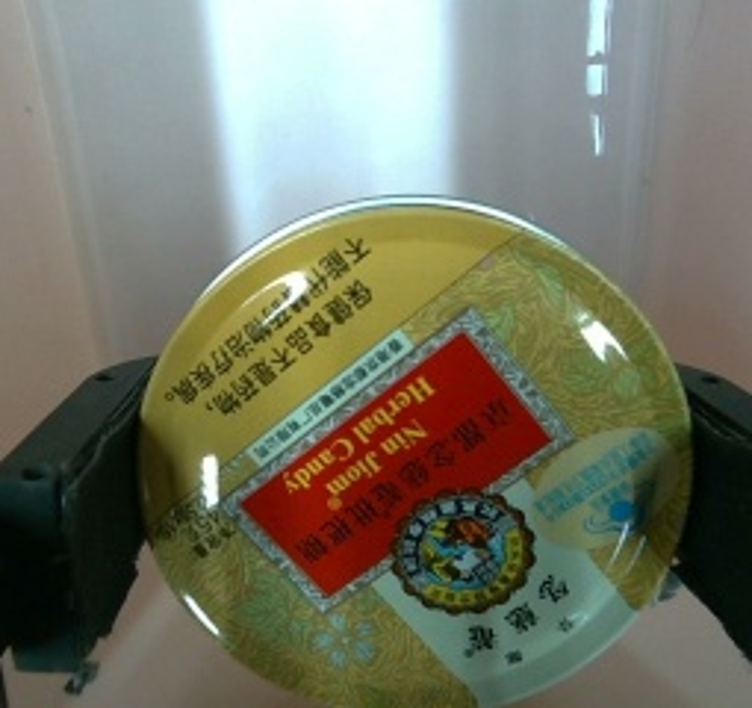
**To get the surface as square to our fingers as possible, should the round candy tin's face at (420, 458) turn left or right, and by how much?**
Turn it right by 2 degrees

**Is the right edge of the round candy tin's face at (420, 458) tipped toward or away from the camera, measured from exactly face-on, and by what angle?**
Away from the camera by 5 degrees

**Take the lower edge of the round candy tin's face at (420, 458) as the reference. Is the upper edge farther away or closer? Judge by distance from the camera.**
Closer

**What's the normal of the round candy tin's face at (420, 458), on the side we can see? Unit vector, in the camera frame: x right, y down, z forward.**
(0.02, 0.20, -0.98)

